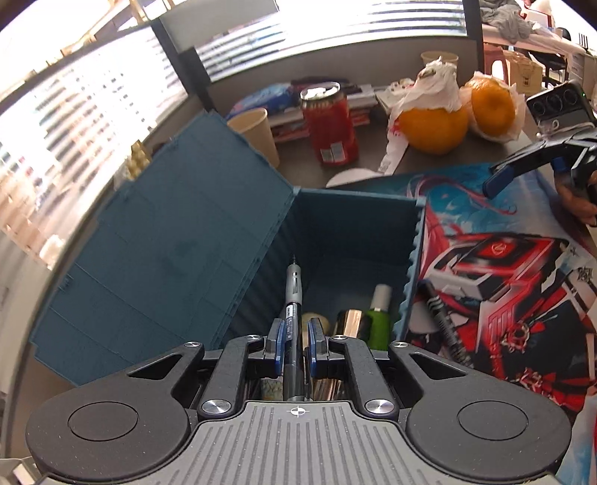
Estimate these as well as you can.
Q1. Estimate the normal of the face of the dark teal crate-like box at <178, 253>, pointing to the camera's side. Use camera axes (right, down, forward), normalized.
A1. [0.65, -0.18, -0.74]

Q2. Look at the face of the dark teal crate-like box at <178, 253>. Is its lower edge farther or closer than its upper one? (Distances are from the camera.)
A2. closer

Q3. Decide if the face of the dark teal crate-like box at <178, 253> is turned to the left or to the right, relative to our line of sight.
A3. right

